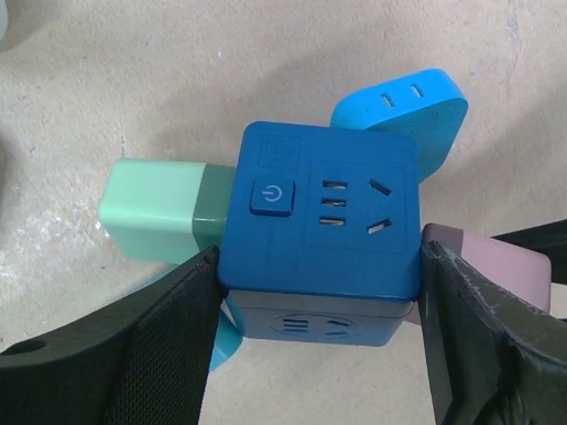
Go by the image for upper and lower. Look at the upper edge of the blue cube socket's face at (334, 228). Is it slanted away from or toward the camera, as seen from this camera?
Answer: Away from the camera
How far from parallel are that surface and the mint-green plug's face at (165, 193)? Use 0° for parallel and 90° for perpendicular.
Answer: 5°
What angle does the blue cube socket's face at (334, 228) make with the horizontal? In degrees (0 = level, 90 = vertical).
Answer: 37°
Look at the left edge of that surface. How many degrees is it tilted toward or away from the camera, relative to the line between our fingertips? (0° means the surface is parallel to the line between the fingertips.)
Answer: Toward the camera by 5°
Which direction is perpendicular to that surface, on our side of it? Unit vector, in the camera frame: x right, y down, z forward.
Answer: [-0.03, -0.41, -0.91]
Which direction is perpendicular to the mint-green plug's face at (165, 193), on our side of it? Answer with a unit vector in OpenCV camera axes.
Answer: [-0.11, -0.39, -0.92]
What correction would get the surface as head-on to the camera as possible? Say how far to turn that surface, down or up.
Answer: Turn it down by 27°
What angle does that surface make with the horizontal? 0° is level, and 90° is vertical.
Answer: 38°
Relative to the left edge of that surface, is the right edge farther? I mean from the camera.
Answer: No
